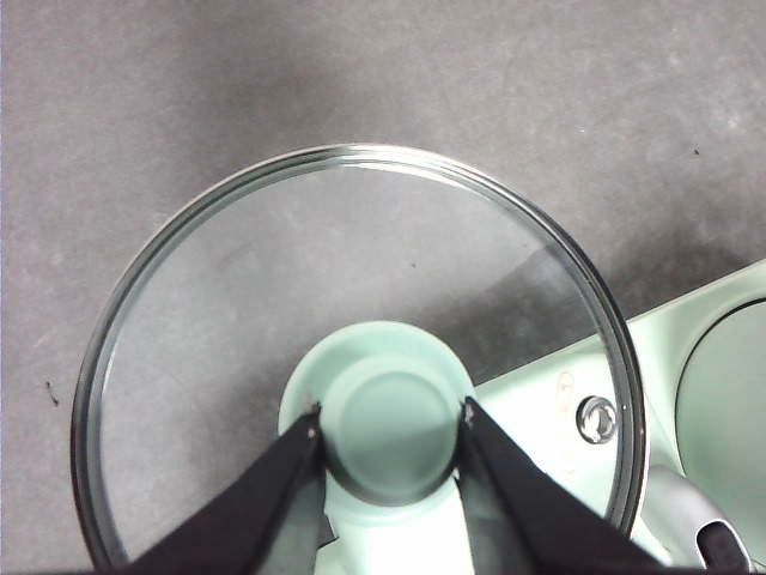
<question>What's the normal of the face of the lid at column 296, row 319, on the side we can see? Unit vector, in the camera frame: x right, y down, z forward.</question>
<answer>(0.07, -0.17, -0.98)</answer>
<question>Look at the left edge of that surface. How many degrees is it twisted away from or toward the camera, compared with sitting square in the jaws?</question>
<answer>5° toward the camera</answer>
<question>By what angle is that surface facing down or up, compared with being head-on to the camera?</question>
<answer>6° up</answer>
